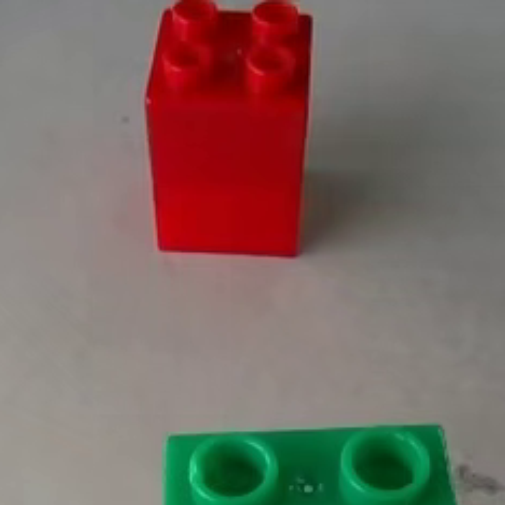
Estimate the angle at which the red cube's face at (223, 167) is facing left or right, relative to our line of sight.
5 degrees left.
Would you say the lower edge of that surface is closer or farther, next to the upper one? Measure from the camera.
Farther.
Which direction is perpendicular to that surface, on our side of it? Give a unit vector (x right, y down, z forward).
[-0.04, 0.59, -0.81]
